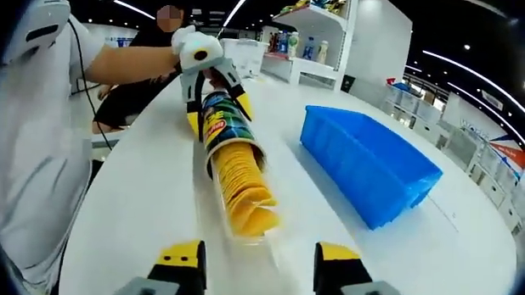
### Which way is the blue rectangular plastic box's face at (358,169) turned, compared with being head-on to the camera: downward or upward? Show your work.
Normal (right, down, forward): x=-0.96, y=0.09, z=-0.27
Result: Down

